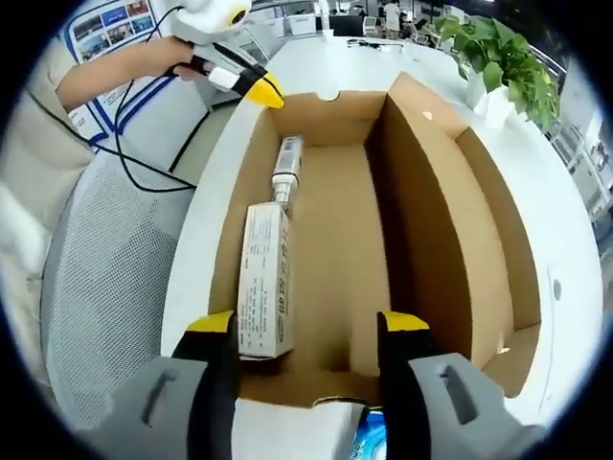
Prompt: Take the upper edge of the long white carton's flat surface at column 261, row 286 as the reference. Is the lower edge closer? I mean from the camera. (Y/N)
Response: Y

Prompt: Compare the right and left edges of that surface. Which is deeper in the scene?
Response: The left edge.

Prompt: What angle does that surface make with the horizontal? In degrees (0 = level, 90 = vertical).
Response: 1°.

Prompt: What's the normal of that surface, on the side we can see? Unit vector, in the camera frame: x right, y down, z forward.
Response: [-0.11, -0.46, -0.88]

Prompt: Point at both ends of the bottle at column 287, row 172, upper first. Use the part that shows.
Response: column 295, row 135 and column 279, row 210

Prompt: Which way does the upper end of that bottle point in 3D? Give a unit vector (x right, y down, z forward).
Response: [0.11, -0.92, 0.38]

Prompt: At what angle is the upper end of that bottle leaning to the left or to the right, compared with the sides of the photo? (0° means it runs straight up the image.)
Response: To the right by 12°.

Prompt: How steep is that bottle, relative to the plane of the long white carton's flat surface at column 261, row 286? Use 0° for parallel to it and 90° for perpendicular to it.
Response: 4°.

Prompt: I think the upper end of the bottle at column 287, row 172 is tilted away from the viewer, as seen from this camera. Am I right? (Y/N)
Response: Y

